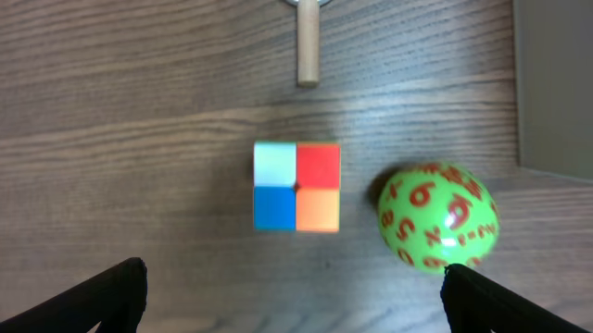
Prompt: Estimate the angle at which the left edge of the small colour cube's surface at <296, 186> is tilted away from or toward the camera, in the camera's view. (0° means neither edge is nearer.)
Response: Away by 7°.

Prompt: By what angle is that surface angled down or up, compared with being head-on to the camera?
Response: Down by 10°.

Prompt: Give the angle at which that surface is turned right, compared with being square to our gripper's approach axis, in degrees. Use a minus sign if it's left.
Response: -7

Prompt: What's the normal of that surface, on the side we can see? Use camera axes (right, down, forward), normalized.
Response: (-0.12, 0.11, -0.99)

